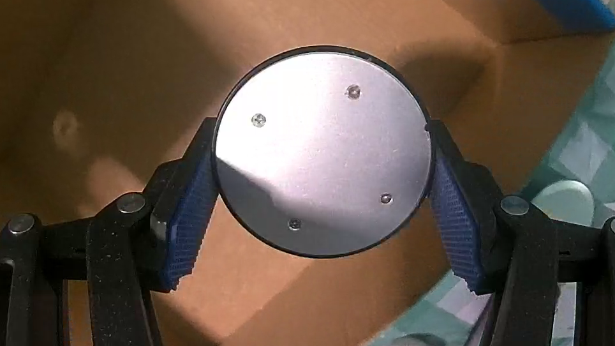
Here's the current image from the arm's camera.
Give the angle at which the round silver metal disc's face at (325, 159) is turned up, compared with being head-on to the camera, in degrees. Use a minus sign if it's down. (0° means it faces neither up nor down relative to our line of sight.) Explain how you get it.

Normal (right, down, forward): [-0.02, 0.26, -0.96]
Result: -13

